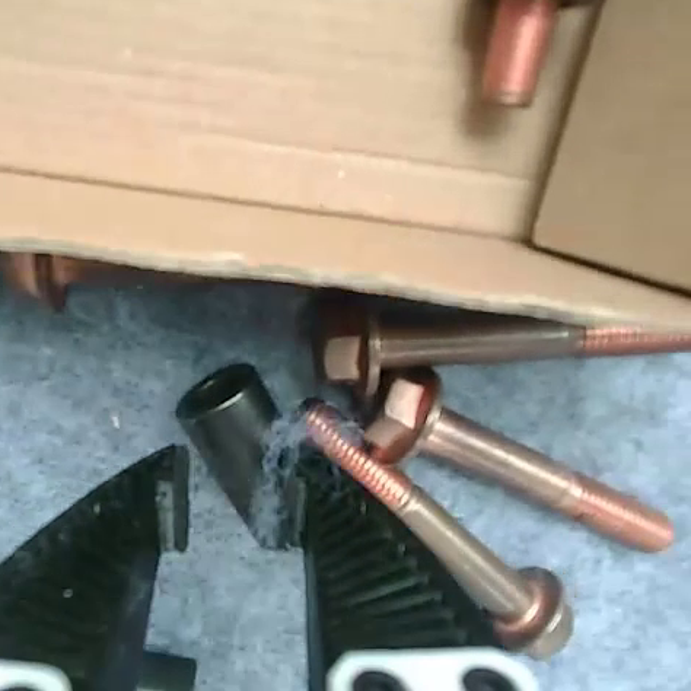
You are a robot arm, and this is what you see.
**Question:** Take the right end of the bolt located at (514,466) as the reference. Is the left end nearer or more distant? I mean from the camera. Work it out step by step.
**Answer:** Ends: left (381,401); right (671,542)
Axis, right to left (right, down, forward): (-0.82, -0.42, -0.39)
Result: nearer

